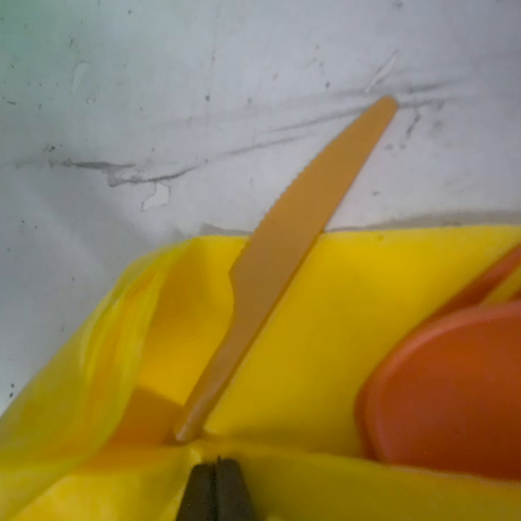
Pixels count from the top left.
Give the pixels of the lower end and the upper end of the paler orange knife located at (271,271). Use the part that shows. (176,441) and (373,88)
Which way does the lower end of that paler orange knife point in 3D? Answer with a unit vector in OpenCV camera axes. (-0.50, 0.86, 0.05)
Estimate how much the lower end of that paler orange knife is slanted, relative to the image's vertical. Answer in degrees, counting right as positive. -29
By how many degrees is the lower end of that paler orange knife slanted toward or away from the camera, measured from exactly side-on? 4 deg away from the camera
